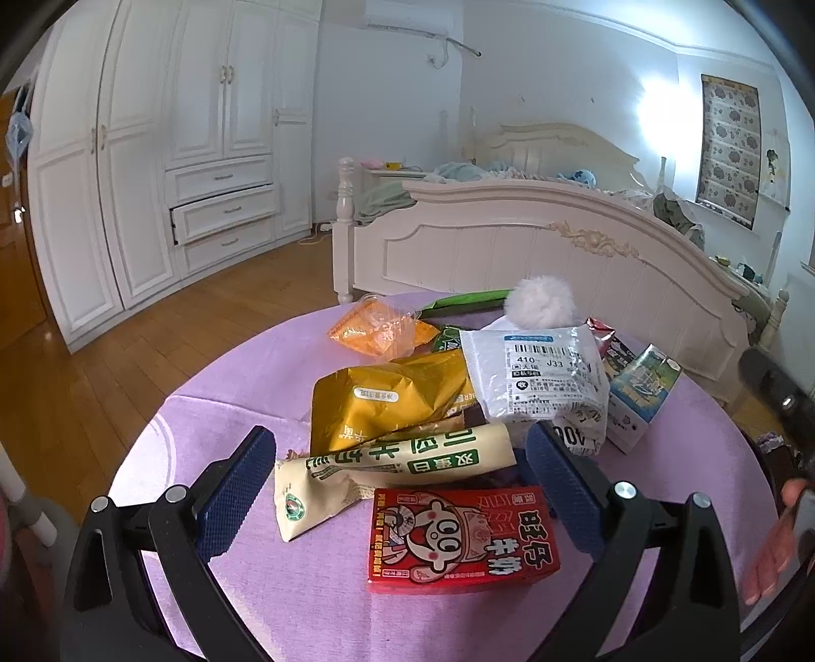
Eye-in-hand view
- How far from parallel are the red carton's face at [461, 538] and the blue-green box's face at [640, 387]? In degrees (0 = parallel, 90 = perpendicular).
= 1°
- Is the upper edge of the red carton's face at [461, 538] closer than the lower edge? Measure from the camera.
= no
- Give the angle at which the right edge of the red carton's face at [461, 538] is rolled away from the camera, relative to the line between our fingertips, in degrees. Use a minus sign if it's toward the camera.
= 2
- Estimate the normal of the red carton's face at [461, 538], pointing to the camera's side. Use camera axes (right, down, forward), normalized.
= x=0.06, y=-0.79, z=-0.61
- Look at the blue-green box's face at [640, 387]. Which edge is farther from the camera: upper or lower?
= upper
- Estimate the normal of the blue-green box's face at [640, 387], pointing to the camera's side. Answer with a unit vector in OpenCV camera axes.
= x=0.07, y=-0.80, z=-0.60
